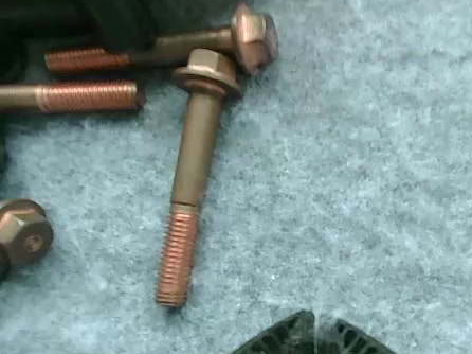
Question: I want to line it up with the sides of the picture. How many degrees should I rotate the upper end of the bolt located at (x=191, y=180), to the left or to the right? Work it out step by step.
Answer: Ends: upper (x=214, y=51); lower (x=168, y=306)
Result: Turn it left by 10°.

